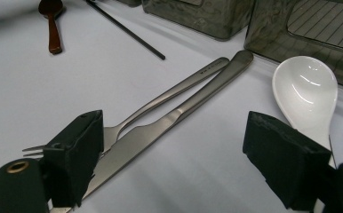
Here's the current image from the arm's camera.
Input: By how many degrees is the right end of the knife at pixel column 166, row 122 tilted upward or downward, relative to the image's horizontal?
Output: upward by 37°
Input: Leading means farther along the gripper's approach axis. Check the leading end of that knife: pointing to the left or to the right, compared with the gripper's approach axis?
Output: to the right
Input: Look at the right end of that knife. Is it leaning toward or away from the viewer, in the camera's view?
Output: away from the viewer
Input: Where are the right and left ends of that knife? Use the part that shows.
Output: column 254, row 56 and column 77, row 188
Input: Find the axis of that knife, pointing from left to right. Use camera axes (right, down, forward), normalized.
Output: (0.75, -0.55, 0.37)
